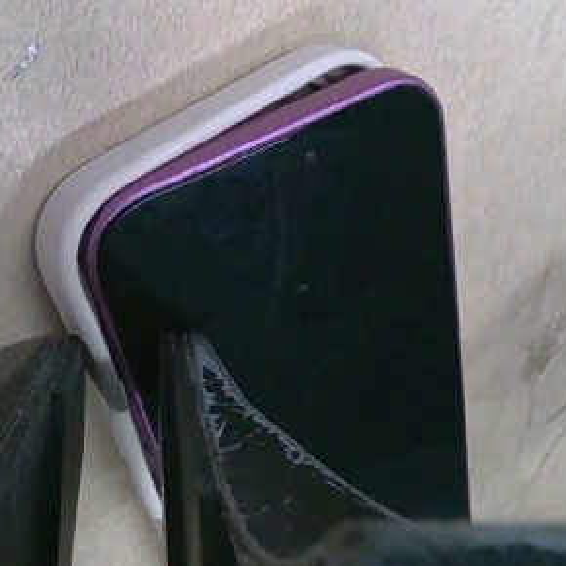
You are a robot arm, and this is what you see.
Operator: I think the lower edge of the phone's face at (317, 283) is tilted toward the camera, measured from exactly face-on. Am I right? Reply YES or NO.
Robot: NO
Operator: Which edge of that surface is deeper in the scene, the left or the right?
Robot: right
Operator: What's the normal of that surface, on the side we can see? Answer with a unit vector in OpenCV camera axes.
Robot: (0.51, 0.43, -0.75)
